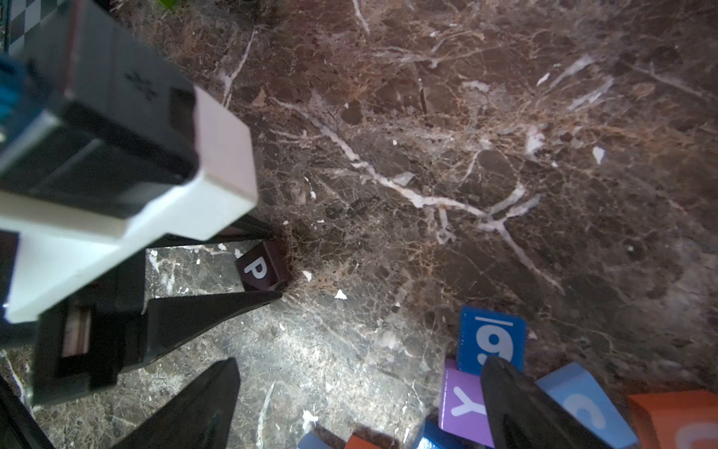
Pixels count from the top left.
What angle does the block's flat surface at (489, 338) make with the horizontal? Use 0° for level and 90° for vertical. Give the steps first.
Normal (right, down, forward): x=-0.30, y=-0.13, z=-0.94
Up: x=-0.29, y=-0.13, z=-0.95
Result: 1 degree
